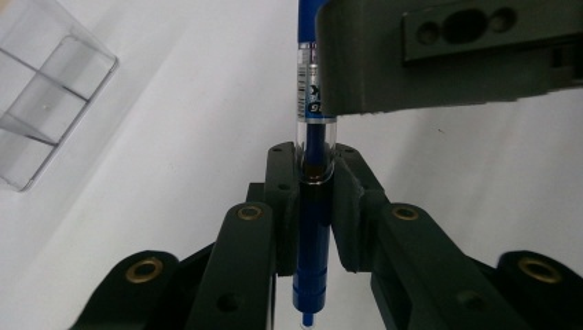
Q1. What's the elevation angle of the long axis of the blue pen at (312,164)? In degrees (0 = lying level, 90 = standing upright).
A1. 27°

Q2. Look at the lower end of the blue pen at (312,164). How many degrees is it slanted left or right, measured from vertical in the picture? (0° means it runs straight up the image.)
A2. right by 1°

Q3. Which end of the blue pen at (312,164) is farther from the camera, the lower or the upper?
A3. the lower end

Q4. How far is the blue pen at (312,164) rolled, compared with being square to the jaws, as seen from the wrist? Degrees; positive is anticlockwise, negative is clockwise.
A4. 2

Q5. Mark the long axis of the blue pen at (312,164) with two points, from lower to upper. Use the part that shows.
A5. (315,328) and (309,0)

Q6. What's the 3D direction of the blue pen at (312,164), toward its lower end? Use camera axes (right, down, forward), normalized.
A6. x=0.04, y=0.96, z=0.26

